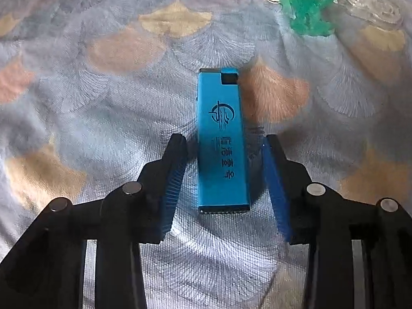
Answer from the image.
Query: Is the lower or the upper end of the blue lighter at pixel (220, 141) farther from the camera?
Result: Upper
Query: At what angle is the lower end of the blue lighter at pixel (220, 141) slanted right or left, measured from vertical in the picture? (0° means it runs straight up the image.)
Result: Right by 5°
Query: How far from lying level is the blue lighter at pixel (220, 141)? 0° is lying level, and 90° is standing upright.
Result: 1°
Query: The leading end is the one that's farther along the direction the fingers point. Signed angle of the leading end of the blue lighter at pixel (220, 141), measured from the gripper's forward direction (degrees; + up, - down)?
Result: 39
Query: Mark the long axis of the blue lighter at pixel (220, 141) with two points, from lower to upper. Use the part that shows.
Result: (226, 213) and (214, 68)
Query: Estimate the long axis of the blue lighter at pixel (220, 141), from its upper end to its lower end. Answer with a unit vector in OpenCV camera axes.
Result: (0.05, 0.95, -0.31)
